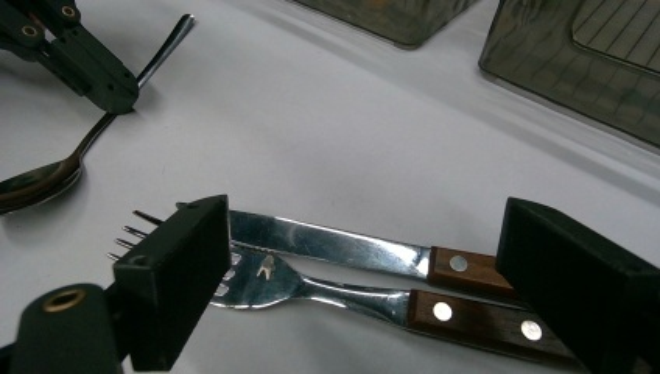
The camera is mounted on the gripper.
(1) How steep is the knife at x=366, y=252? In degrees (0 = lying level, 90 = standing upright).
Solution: 3°
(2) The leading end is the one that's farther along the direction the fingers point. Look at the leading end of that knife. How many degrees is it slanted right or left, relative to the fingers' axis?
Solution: left by 73°
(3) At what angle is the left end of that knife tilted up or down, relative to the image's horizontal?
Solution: up by 11°
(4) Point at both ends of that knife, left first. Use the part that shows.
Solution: x=227, y=224 and x=522, y=283
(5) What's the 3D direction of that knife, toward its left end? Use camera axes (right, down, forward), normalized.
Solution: x=-0.96, y=-0.15, z=0.25
